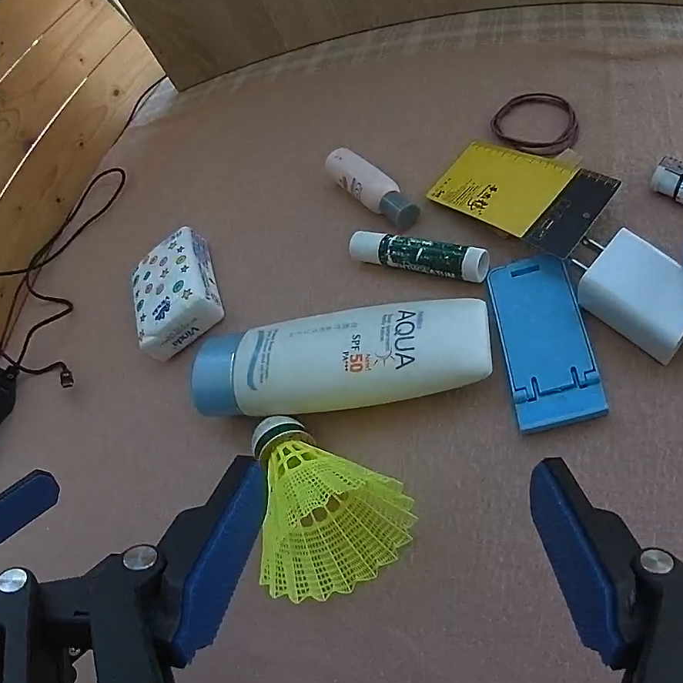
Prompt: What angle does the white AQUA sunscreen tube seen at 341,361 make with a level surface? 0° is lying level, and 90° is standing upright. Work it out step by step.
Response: Ends: left 189,381; right 493,340
Axis, right to left (right, down, forward): (-0.92, 0.14, 0.36)
Up: (-0.45, -0.40, -0.80)
Result: 4 deg.

